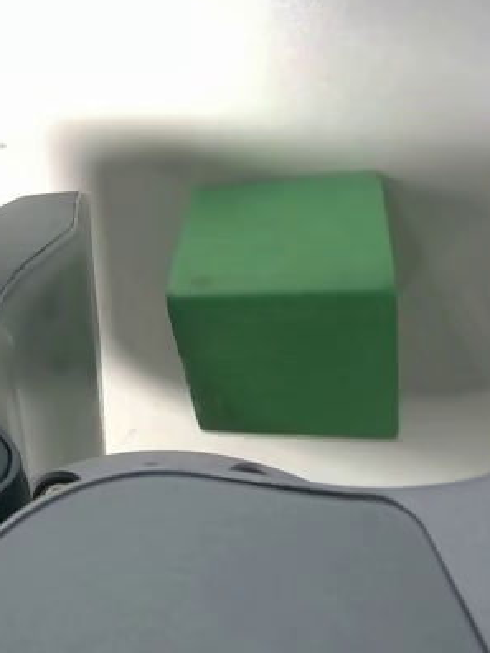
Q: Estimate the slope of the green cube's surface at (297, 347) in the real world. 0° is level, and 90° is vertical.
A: 8°
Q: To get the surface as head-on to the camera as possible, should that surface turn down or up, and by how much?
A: turn it 37° up
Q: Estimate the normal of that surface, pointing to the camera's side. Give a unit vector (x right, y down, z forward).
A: (-0.03, 0.57, -0.82)
